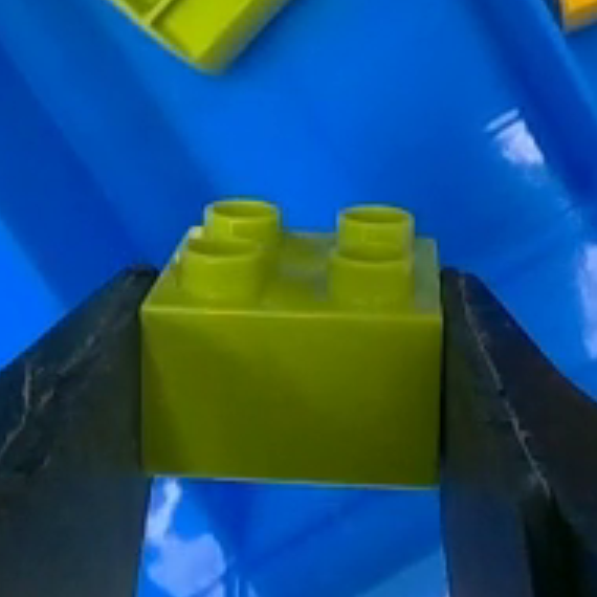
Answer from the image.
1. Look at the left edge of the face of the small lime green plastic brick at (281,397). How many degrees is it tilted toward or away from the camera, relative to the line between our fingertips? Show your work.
Normal (right, down, forward): [-0.09, 0.36, -0.93]
Line between the fingertips: [1.00, 0.00, -0.05]
Result: away from the camera by 3°
